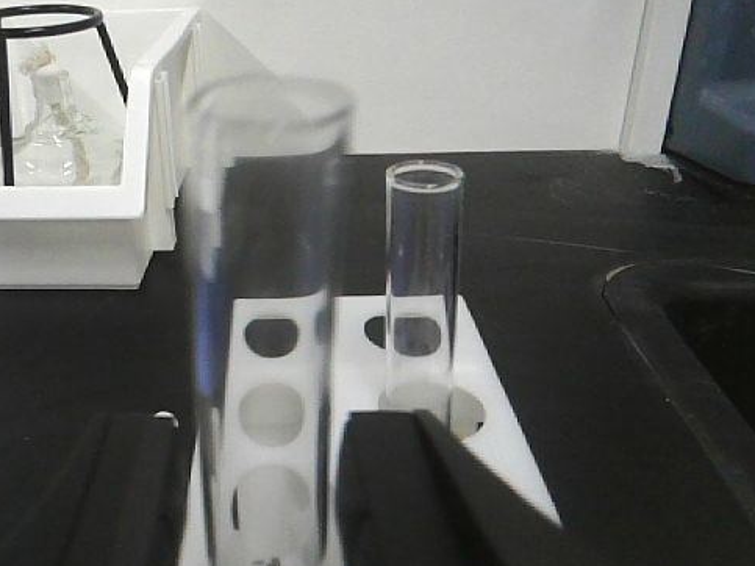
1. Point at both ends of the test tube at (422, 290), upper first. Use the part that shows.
(426, 160) and (419, 422)
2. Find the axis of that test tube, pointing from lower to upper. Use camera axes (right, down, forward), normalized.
x=0.00, y=-0.86, z=-0.50
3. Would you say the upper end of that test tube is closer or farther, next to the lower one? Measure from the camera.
Closer
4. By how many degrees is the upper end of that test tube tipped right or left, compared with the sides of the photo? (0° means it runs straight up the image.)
Right by 2°
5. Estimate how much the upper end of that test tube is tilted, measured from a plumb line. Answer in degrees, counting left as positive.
2
